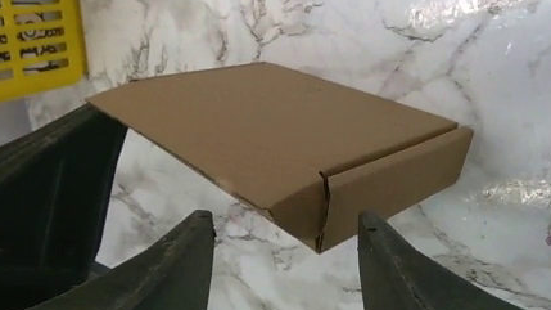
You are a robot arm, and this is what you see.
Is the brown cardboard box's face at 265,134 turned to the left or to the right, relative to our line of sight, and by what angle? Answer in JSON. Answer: {"direction": "none", "degrees": 0}
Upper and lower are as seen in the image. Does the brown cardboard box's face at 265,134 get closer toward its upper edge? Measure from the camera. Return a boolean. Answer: False
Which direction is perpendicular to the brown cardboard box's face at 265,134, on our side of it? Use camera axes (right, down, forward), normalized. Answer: x=0.01, y=-0.91, z=-0.40
